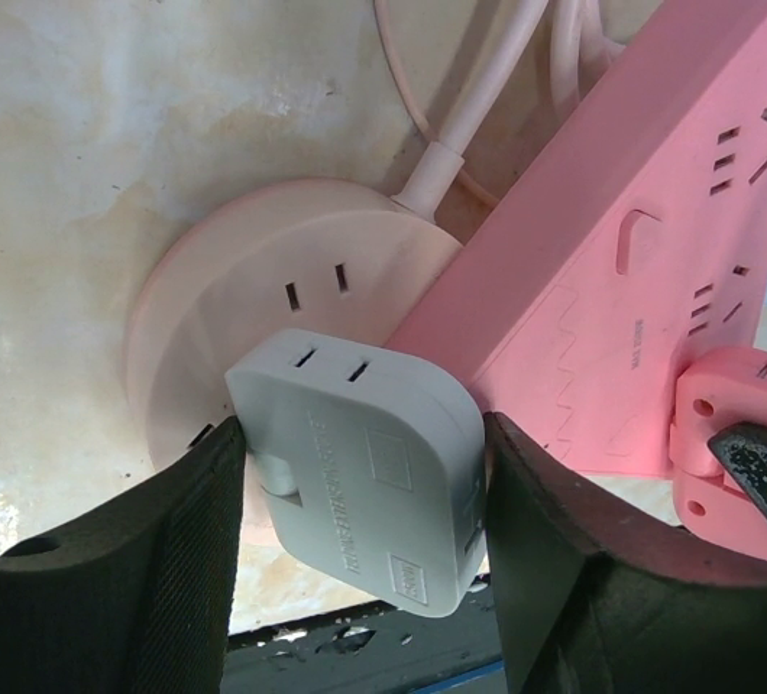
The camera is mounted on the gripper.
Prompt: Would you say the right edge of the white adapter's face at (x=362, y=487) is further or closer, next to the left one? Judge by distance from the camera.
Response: closer

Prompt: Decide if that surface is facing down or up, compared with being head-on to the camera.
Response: down

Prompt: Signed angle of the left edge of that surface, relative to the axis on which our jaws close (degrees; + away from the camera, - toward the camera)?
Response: 27

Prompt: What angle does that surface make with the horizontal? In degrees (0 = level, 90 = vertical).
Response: 55°

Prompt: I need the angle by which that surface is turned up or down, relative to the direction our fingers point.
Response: up by 14°

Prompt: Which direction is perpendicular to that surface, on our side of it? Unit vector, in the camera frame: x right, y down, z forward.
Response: (-0.44, 0.51, -0.74)

